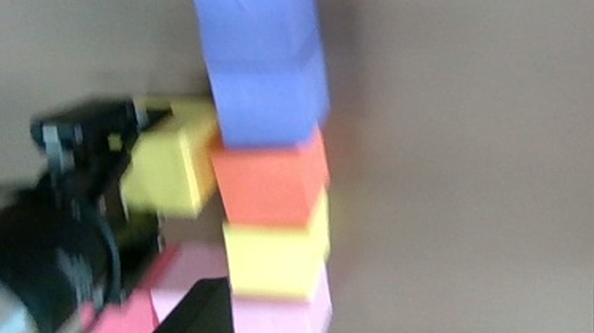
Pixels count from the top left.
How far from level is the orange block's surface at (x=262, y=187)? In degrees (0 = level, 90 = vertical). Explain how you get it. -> Normal (right, down, forward): x=-0.12, y=0.61, z=-0.79
Up: x=-0.26, y=0.55, z=-0.80
Result: 9°
